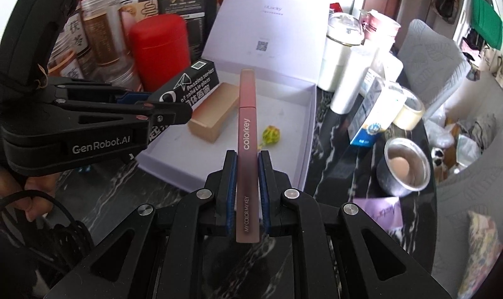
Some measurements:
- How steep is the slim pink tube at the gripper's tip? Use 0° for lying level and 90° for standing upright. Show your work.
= Ends: upper 246,69; lower 248,243
Axis, lower to upper (right, down, forward): (-0.02, -0.95, 0.32)
Up: (0.06, -0.56, -0.83)
Result: 15 degrees
